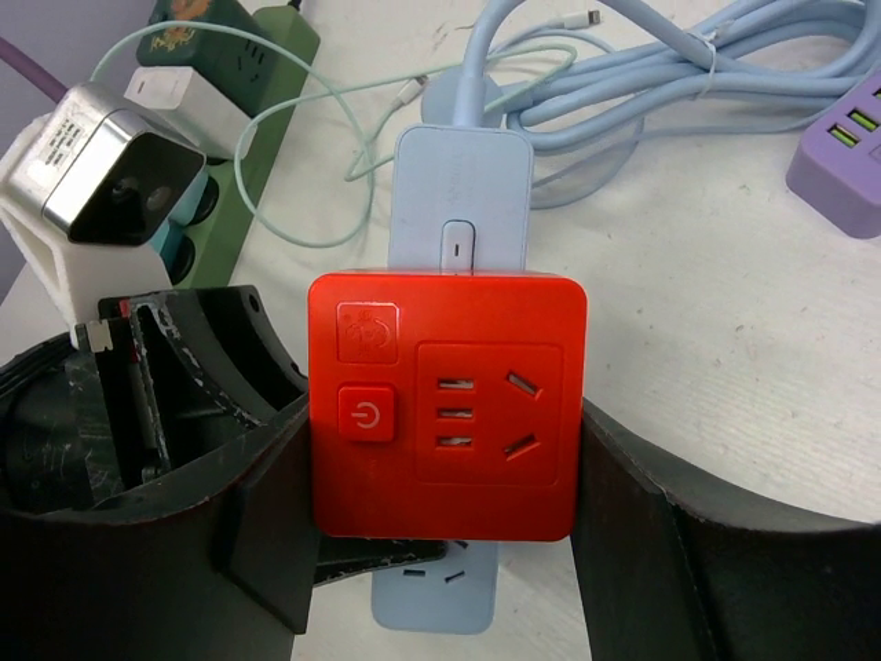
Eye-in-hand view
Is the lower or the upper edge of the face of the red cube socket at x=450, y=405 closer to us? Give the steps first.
Normal (right, down, forward): (-0.05, 0.09, -0.99)
Result: Upper.
